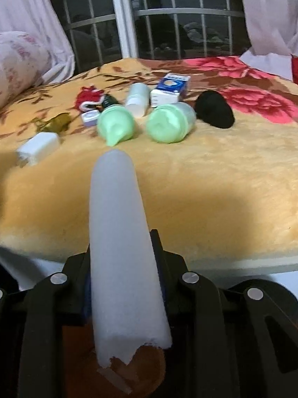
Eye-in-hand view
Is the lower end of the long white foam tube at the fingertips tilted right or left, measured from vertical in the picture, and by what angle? 6° right
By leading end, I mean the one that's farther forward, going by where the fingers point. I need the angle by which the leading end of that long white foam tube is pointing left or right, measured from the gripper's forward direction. 6° left
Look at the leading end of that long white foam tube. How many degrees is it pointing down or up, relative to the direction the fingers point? 21° up
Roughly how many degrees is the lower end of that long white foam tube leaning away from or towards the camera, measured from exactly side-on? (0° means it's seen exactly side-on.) 46° towards
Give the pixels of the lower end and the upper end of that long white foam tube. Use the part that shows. 135,366 and 111,149
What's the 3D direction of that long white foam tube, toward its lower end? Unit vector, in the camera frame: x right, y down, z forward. x=0.18, y=0.63, z=-0.75
